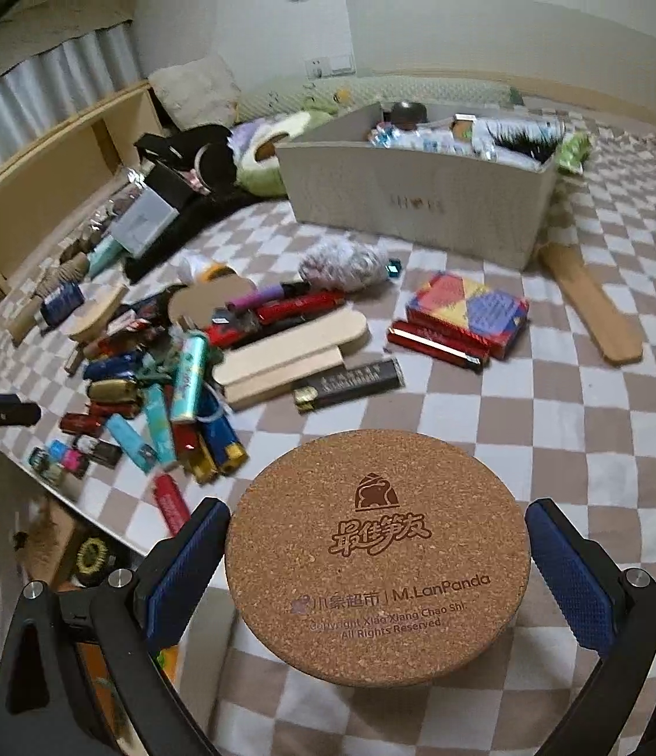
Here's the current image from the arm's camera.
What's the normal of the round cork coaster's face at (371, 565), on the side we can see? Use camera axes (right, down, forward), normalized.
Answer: [-0.12, -0.73, -0.67]
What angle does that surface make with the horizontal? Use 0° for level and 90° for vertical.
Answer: 12°
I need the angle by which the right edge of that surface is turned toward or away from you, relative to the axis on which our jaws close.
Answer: toward by 2°
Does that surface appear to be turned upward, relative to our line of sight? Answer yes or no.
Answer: yes
